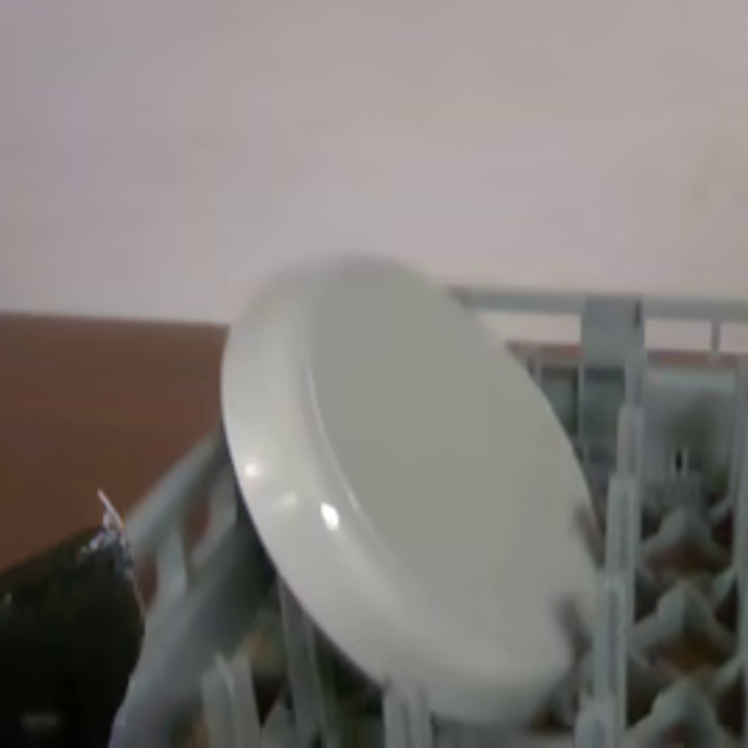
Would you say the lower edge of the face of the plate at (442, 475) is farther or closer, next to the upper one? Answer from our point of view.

closer

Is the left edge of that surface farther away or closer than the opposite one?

closer

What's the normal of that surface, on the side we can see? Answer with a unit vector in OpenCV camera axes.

(0.71, -0.46, -0.54)

